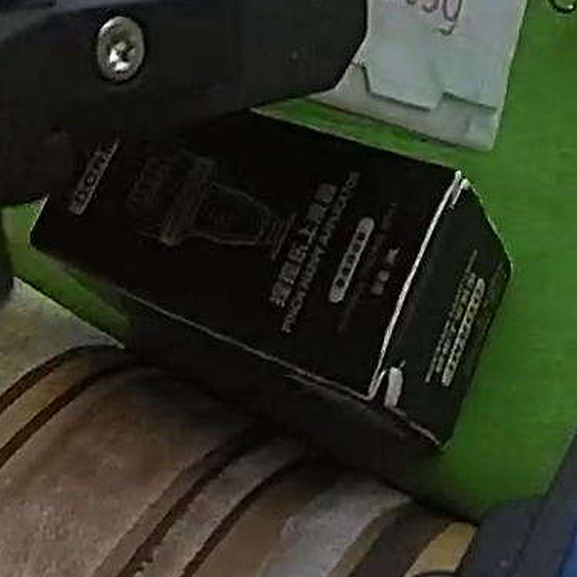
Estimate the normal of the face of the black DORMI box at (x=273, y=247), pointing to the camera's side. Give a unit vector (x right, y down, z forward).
x=-0.43, y=-0.34, z=-0.84
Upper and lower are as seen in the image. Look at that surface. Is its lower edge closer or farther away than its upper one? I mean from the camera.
closer
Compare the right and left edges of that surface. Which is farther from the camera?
left
